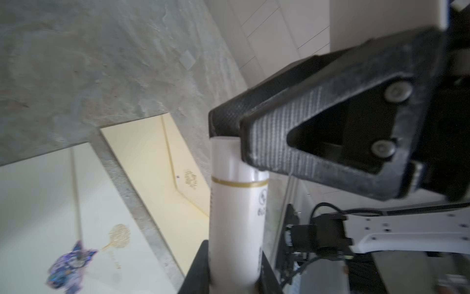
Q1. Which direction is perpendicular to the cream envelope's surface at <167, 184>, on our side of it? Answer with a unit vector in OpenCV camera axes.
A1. [0.75, -0.35, -0.56]

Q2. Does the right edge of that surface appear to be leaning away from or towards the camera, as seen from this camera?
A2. Away

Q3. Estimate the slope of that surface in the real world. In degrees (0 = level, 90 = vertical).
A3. 1°

